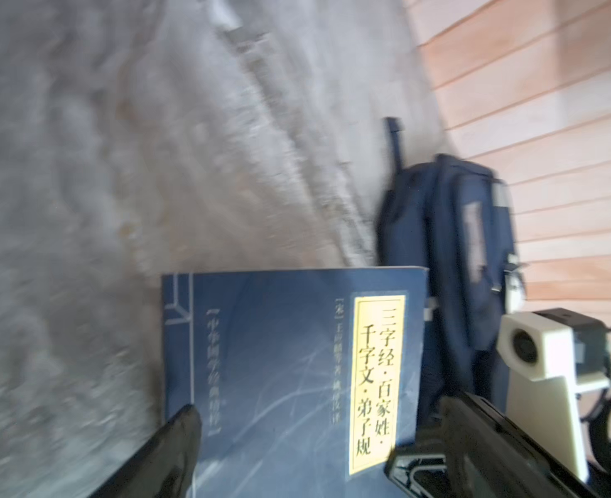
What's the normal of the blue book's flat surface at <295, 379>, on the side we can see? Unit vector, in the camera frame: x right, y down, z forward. [0.43, 0.09, -0.90]
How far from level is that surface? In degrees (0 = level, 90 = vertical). 20°.
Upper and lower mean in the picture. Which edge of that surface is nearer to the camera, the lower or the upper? The upper edge.
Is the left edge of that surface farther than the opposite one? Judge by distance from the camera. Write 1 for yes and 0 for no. 0
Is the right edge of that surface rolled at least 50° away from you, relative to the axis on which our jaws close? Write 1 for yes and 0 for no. 0
